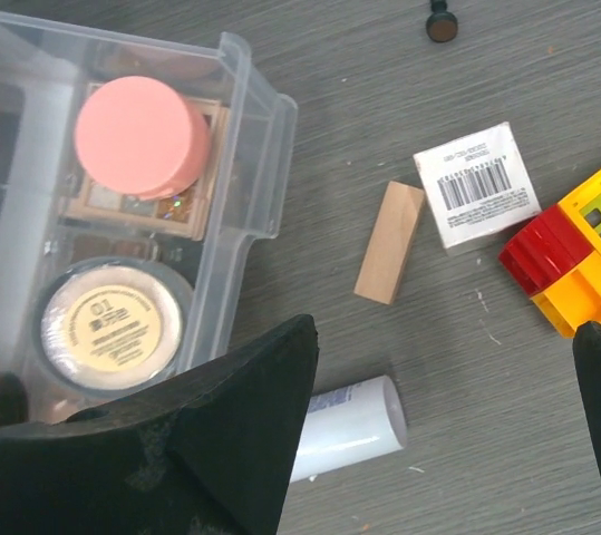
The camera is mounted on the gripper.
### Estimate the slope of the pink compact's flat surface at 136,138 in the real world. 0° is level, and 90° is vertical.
3°

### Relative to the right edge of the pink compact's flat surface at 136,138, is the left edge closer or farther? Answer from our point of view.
Farther

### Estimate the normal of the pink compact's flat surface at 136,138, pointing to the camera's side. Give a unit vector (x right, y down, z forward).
x=-0.31, y=-0.05, z=-0.95

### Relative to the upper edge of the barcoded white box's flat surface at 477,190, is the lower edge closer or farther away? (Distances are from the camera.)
Closer

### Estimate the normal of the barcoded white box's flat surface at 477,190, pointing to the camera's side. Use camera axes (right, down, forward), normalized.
x=-0.35, y=-0.09, z=-0.93

